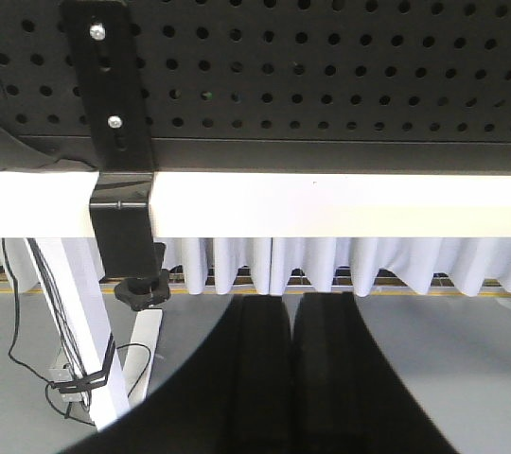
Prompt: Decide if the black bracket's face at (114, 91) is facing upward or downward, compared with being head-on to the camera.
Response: Down

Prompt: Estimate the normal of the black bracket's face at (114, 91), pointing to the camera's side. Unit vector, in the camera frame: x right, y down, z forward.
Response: [0.04, 0.63, -0.77]

